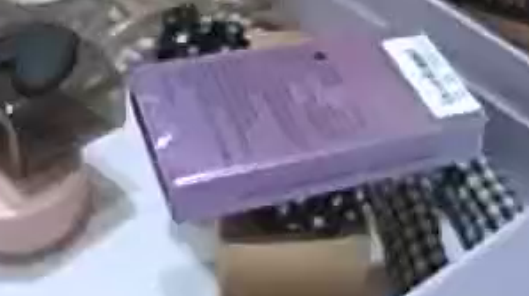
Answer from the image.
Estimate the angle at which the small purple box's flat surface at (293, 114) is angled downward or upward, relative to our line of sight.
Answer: 49 degrees up.
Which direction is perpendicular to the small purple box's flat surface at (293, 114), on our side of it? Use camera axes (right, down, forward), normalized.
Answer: x=0.02, y=-0.73, z=-0.69
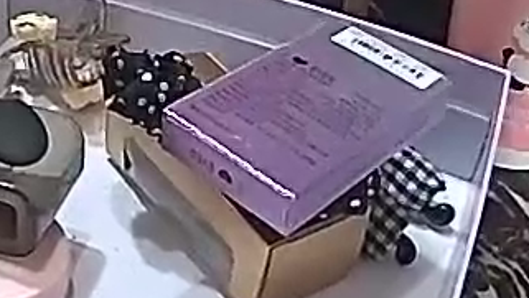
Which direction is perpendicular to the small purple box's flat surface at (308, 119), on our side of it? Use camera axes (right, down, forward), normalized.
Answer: x=0.17, y=-0.77, z=-0.62
